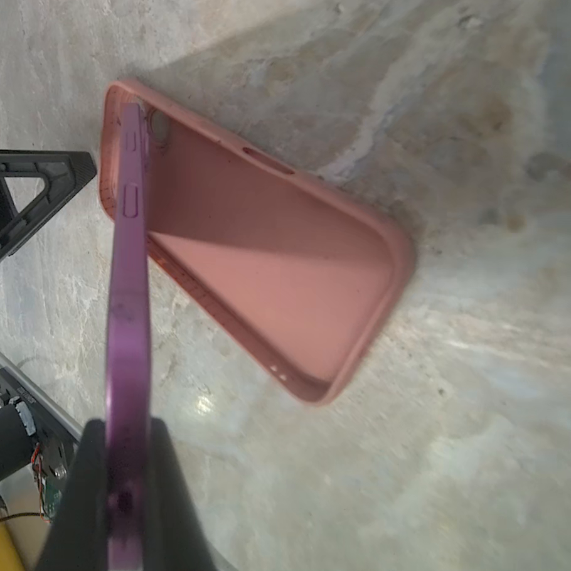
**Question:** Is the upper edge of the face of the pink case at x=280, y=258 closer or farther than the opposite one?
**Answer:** Closer.

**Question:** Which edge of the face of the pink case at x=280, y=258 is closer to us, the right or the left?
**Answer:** Right.

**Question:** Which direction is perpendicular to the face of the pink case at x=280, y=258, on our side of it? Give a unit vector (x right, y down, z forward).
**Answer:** x=-0.55, y=0.33, z=-0.77

